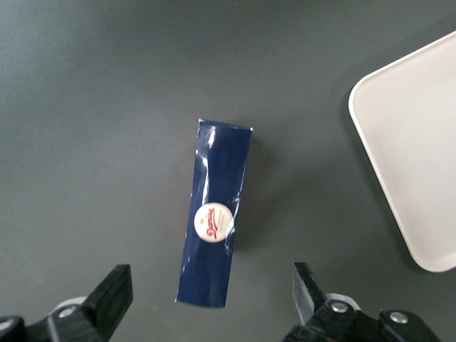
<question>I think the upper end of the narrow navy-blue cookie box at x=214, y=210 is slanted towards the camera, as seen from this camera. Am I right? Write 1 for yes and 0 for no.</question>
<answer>1</answer>
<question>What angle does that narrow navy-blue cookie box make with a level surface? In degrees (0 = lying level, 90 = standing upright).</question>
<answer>2°</answer>
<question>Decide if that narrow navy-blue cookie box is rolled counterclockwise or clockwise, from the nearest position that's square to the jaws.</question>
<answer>clockwise</answer>
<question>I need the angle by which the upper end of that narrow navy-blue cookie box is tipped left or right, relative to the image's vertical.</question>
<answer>right by 9°</answer>
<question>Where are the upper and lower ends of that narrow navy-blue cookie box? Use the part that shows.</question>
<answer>x=227, y=123 and x=199, y=305</answer>
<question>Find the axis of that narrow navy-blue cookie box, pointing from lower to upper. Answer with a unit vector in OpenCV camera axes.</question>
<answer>[0.15, -0.98, -0.13]</answer>
